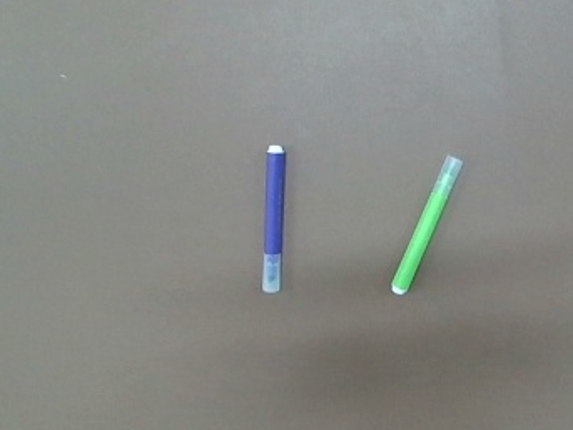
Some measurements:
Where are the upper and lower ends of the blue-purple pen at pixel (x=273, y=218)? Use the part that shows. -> (x=276, y=146) and (x=271, y=292)
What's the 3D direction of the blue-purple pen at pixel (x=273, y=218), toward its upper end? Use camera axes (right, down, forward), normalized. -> (0.04, -0.98, -0.22)
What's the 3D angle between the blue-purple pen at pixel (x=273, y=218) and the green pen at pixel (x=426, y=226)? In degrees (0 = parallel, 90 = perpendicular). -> 19 degrees.
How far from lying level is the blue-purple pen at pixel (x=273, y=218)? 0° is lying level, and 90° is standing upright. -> 3 degrees.
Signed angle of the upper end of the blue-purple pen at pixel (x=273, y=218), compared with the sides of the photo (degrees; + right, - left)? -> 2
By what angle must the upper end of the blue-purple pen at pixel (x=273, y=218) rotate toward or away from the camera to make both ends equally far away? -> Turn it 13 degrees away from the camera.
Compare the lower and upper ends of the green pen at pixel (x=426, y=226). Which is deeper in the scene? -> Lower.
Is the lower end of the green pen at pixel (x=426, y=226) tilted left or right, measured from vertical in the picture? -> Left.
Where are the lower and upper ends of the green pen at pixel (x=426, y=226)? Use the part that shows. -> (x=396, y=294) and (x=456, y=157)
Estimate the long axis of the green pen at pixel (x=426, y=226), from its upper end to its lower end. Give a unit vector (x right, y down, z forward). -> (-0.36, 0.91, 0.21)
